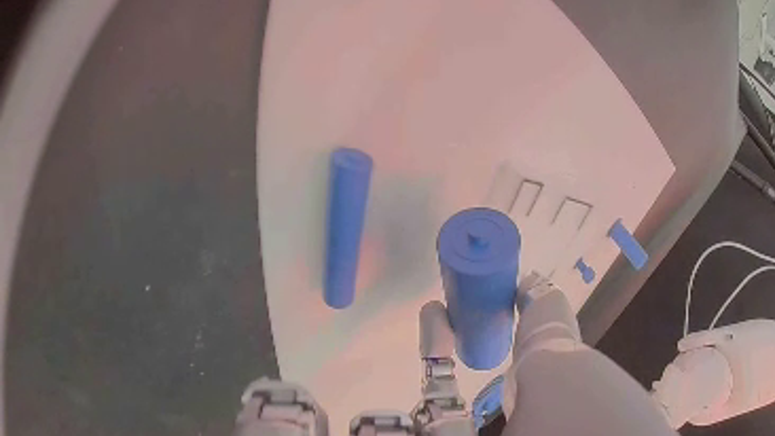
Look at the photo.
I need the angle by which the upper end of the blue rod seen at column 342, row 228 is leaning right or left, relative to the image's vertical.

5 degrees right

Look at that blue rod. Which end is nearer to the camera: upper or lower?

upper

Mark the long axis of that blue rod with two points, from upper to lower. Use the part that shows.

column 351, row 148 and column 338, row 308

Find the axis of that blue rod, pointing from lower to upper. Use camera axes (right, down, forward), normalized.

[0.18, -0.88, -0.45]

